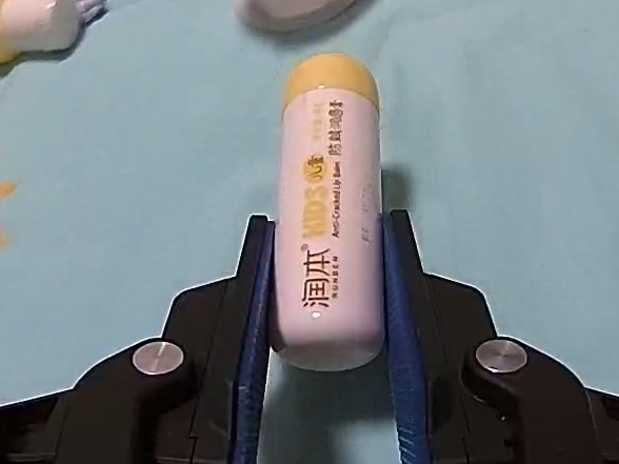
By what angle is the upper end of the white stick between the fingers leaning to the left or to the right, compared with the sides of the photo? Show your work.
Ends: upper 332,54; lower 327,372
Result: right by 1°
